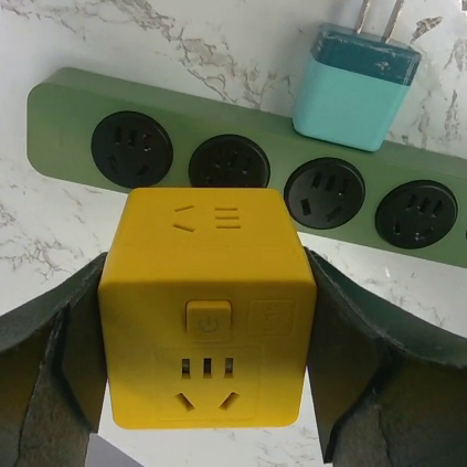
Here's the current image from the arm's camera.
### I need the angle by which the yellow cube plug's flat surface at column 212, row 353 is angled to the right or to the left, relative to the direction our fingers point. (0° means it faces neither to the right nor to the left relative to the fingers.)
right by 3 deg

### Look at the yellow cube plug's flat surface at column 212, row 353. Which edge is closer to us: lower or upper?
upper

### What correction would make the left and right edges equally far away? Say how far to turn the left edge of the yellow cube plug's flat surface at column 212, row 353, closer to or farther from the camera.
turn it farther from the camera by 4 deg

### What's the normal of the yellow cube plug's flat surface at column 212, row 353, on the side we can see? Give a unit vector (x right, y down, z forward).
[0.09, 0.46, -0.88]

